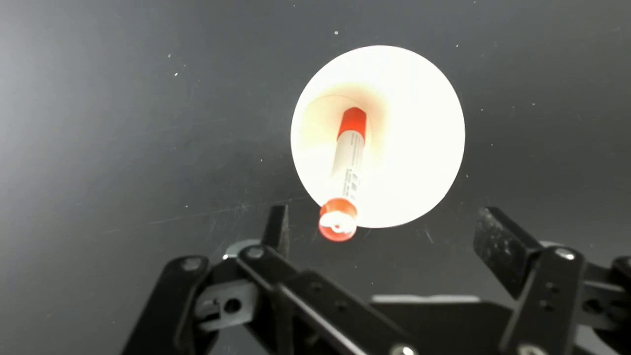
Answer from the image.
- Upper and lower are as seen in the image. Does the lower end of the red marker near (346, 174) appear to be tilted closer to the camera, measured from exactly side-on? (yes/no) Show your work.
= Ends: lower (338, 241); upper (354, 107)
Axis, upper to lower (right, down, forward): (-0.14, 0.62, -0.77)
Result: Yes.
